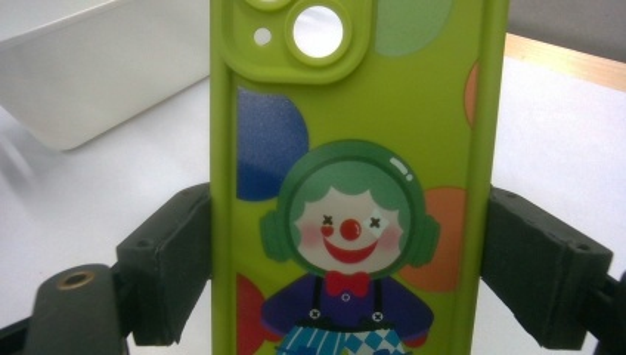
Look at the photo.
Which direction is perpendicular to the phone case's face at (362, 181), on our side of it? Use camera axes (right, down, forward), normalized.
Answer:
(-0.03, 0.12, -0.99)
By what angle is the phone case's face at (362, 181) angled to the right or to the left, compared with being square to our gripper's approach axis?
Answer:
2° left
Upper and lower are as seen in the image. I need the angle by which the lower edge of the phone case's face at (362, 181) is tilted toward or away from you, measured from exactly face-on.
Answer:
8° away
